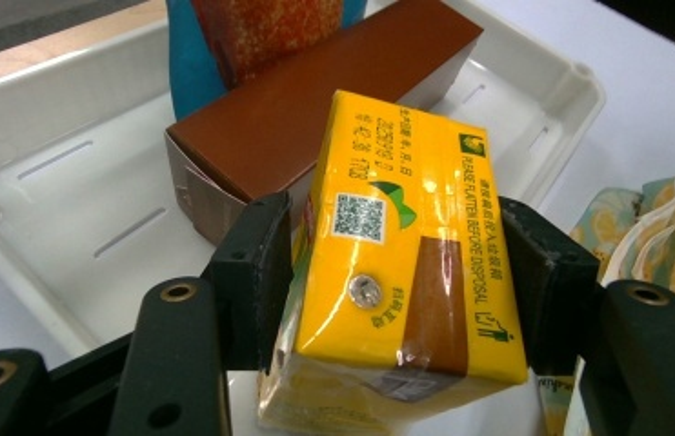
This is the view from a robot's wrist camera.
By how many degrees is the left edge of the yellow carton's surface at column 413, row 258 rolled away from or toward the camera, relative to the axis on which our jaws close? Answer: 13 degrees toward
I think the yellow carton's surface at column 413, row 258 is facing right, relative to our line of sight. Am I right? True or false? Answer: true
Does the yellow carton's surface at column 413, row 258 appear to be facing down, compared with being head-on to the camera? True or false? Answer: false
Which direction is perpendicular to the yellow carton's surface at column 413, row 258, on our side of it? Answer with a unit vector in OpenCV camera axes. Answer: (0.21, -0.47, -0.85)
